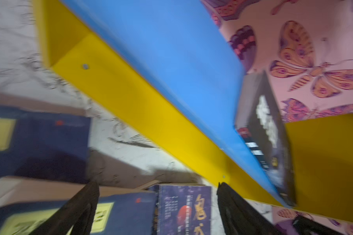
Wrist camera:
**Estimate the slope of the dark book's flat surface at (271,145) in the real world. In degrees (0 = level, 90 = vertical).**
5°.

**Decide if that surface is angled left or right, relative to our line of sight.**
Right.

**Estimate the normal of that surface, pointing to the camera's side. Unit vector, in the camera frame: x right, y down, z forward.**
(0.67, -0.14, -0.73)

